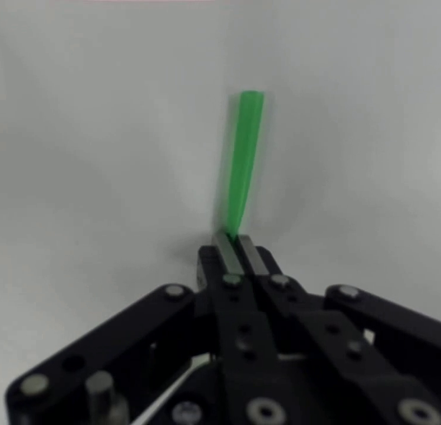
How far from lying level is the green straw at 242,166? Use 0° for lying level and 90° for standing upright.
1 degree

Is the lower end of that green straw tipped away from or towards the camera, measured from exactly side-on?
away

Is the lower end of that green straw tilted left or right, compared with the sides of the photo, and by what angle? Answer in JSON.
{"direction": "left", "degrees": 9}

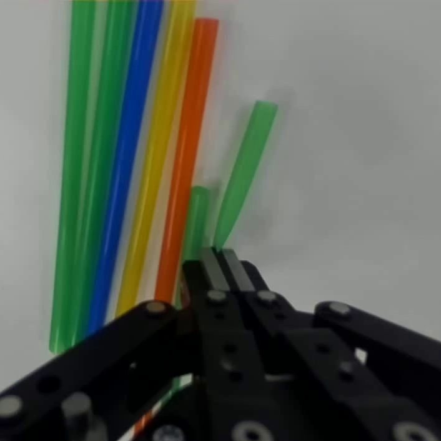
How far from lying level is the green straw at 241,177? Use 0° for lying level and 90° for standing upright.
0 degrees

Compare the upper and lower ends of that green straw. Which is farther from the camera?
the lower end

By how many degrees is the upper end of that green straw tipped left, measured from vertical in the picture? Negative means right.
-19

